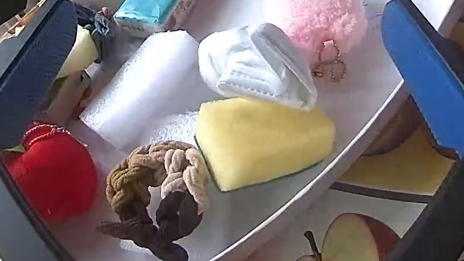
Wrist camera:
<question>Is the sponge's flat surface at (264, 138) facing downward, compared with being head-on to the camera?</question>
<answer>No</answer>
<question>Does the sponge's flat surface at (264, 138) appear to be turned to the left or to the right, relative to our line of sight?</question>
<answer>To the right</answer>
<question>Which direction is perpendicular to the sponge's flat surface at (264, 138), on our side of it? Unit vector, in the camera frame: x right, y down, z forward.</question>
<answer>(0.11, -0.41, -0.91)</answer>
